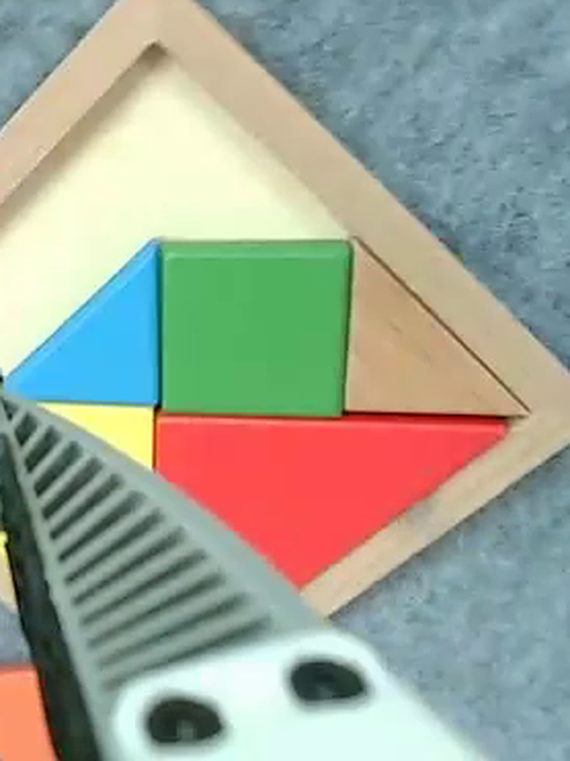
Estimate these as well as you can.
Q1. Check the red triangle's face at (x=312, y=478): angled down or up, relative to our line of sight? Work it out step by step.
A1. Normal (right, down, forward): (0.12, 0.43, -0.89)
Result: down

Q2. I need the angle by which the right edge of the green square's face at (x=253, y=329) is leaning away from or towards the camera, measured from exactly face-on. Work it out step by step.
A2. Normal (right, down, forward): (0.13, 0.38, -0.91)
Result: 6° away

